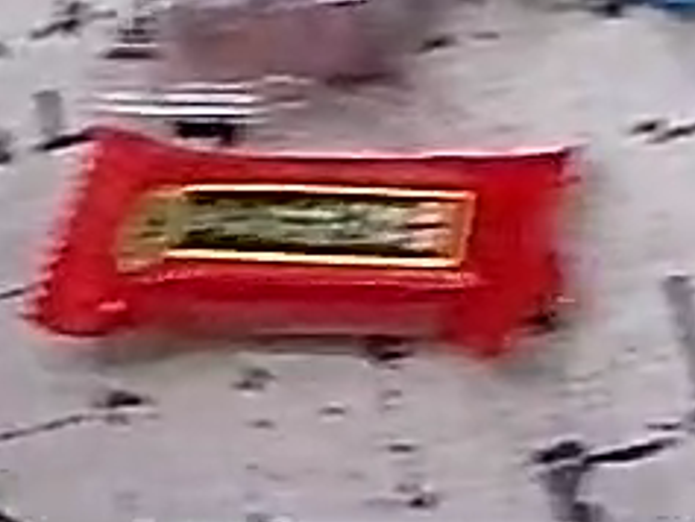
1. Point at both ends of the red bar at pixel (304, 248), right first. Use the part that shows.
(577, 258) and (30, 229)
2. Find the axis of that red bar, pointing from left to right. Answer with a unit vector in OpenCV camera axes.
[0.92, 0.04, -0.39]
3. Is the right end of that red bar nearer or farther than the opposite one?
nearer
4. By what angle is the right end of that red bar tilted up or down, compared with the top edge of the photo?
3° down
